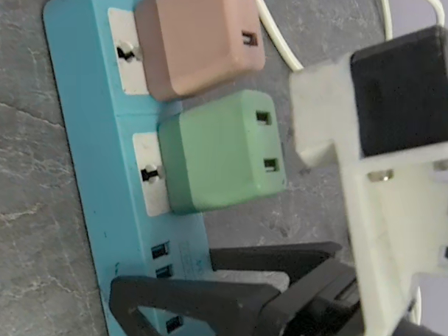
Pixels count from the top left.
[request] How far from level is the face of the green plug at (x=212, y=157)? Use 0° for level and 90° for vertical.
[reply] 86°
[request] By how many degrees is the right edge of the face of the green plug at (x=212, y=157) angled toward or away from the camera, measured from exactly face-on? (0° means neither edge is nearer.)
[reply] 30° toward the camera
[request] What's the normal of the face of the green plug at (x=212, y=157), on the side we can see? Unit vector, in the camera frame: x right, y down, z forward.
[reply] [-0.48, 0.14, -0.87]
